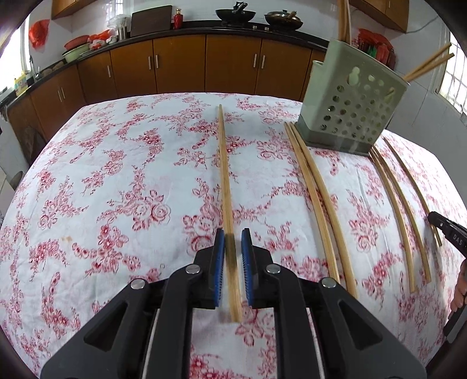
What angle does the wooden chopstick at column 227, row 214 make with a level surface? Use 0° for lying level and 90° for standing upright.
0 deg.
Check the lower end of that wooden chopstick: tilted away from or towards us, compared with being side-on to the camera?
Towards.
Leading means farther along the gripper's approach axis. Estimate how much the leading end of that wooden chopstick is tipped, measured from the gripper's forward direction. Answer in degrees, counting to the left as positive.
6
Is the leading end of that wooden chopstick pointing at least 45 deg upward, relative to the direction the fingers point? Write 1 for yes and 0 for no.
0
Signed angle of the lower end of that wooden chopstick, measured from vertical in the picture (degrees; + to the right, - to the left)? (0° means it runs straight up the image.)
4
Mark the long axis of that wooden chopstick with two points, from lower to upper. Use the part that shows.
column 236, row 322 and column 220, row 104
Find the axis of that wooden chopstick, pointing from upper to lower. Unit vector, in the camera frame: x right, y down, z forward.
[0.08, 0.79, -0.61]
